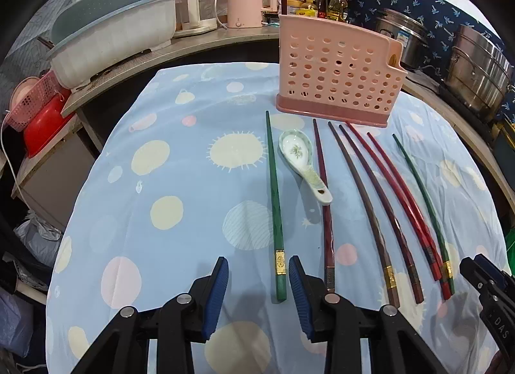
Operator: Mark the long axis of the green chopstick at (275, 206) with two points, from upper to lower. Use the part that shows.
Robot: (267, 111) and (281, 301)
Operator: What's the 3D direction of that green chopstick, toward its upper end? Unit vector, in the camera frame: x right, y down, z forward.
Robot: (-0.01, -0.78, 0.62)
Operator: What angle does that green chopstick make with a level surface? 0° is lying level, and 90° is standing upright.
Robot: 1 degree
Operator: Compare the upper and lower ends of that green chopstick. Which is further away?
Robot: the upper end
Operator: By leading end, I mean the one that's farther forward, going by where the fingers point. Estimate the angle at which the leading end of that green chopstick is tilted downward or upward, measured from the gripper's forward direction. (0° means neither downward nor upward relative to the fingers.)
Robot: upward by 43 degrees
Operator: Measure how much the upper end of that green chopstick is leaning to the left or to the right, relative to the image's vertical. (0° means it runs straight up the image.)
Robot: to the left by 4 degrees
